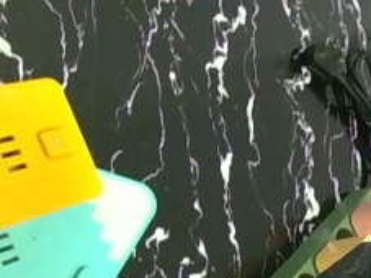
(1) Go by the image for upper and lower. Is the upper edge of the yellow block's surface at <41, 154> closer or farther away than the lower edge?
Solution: farther away
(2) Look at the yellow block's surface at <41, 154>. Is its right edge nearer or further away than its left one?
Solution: further away
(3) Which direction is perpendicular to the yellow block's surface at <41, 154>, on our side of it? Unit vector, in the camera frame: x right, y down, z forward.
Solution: (0.57, -0.21, -0.79)
